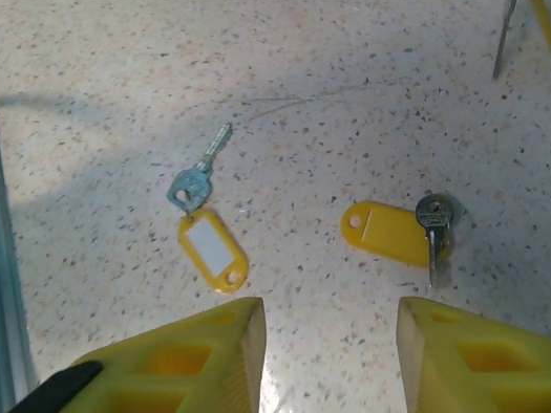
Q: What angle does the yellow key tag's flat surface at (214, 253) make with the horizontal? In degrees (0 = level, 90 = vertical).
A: 3 degrees
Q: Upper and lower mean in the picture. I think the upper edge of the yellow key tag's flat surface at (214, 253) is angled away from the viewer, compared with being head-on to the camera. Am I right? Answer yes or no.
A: Yes
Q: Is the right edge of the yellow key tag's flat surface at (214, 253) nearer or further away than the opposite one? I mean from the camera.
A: Nearer
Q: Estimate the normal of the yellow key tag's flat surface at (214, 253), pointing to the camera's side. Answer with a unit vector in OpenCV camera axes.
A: [-0.36, -0.23, -0.90]
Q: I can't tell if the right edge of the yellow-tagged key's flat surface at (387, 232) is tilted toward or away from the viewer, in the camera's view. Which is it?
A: Toward
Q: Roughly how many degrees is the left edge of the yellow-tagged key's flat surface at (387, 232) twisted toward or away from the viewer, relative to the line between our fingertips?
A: 17 degrees away
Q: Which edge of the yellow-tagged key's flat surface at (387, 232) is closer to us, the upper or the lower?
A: Lower
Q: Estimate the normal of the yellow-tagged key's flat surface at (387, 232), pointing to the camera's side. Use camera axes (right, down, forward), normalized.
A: [-0.42, -0.26, -0.87]
